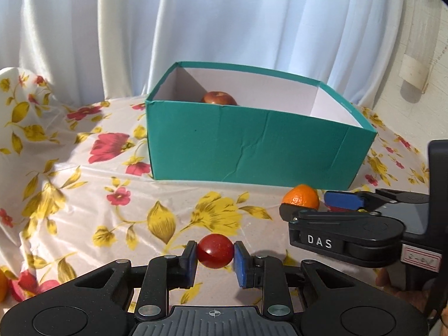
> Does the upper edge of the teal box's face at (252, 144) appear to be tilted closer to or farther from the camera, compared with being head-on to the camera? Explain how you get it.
Normal (right, down, forward): (0.03, 0.64, -0.77)
Result: closer to the camera
